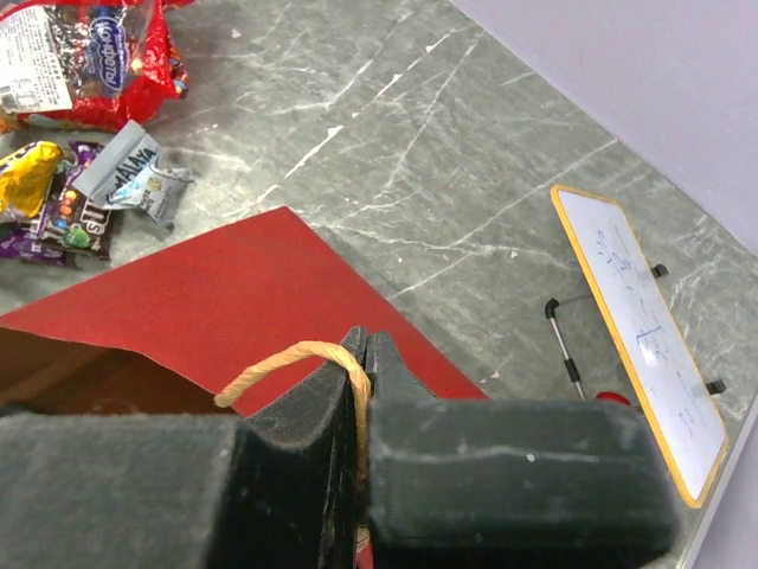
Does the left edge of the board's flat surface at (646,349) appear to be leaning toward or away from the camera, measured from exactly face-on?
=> Toward.
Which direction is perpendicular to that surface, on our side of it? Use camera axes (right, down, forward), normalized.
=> (0.66, -0.37, -0.65)
